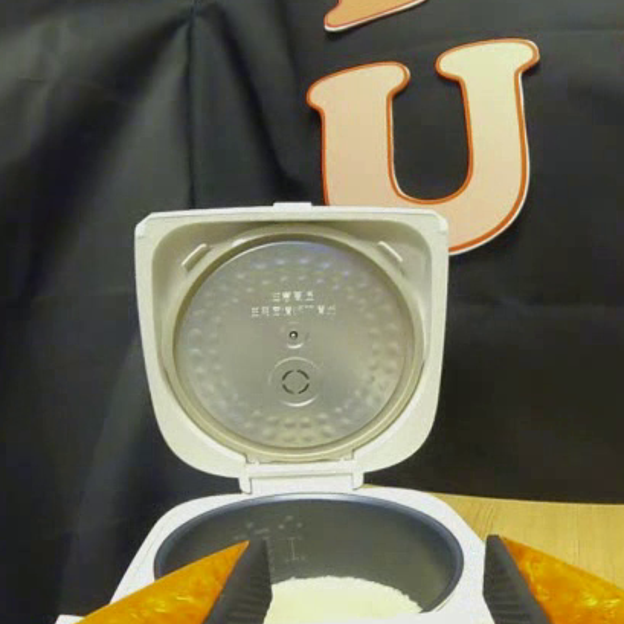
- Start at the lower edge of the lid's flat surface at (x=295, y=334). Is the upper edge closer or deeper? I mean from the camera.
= closer
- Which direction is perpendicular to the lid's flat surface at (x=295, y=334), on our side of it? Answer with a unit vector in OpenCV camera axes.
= (0.01, 0.25, -0.97)
